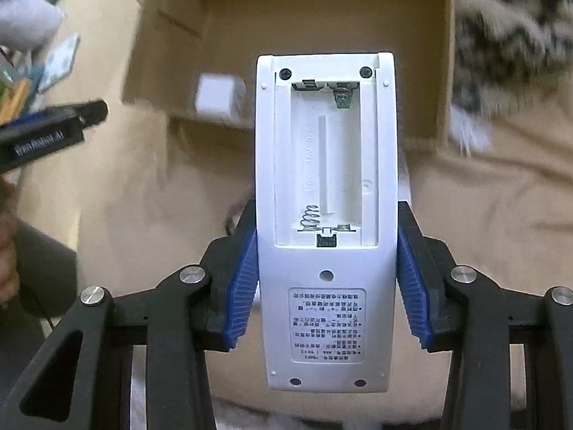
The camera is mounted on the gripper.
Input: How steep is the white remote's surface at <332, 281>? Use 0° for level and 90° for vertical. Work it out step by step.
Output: Normal (right, down, forward): [-0.17, 0.12, -0.98]
Up: [-0.30, -0.18, -0.94]
Result: 19 degrees
